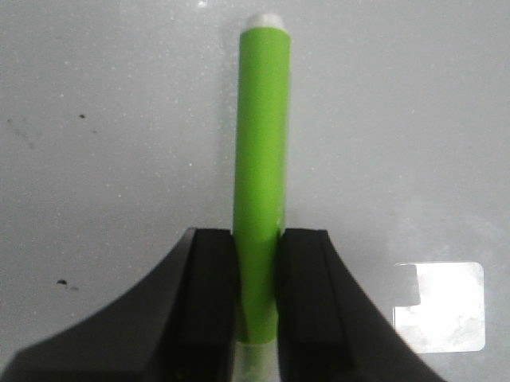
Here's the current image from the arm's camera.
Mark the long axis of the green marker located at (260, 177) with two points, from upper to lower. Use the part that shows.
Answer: (265, 13) and (255, 343)
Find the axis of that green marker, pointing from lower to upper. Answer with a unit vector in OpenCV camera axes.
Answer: x=0.03, y=-1.00, z=-0.08
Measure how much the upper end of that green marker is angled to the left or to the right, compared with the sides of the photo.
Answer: right by 2°
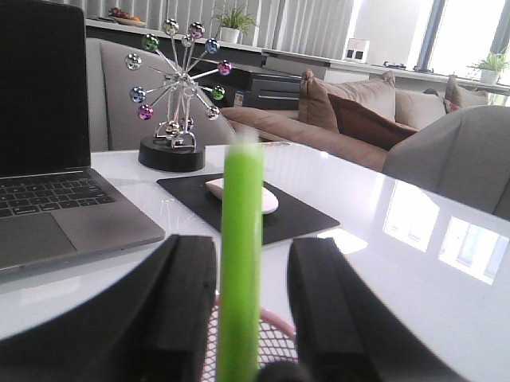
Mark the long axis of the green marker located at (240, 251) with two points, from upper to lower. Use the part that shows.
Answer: (244, 138) and (236, 381)
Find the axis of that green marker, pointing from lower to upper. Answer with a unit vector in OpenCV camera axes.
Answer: x=0.03, y=-1.00, z=0.04
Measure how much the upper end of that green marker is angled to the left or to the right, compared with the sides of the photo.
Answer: right by 2°
